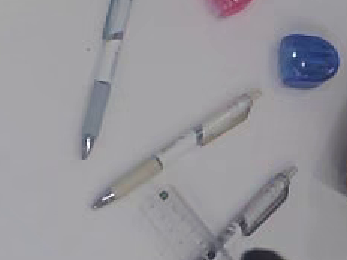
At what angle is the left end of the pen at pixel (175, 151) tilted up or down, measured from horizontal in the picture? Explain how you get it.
Ends: left (92, 205); right (262, 95)
Result: Down by 33 degrees.

